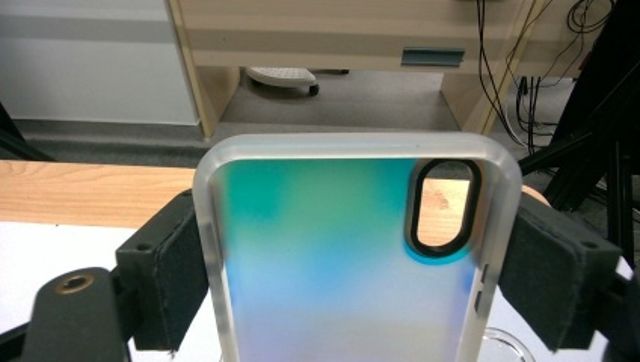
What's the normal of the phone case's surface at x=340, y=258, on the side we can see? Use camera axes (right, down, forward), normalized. [-0.01, 0.38, -0.93]
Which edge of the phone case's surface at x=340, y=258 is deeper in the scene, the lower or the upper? Lower
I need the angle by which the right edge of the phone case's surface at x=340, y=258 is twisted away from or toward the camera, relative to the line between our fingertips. Toward by 1°
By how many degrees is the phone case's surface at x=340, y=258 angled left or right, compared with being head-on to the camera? Right by 3°
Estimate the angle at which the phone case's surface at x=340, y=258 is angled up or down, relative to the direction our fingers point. Down by 4°
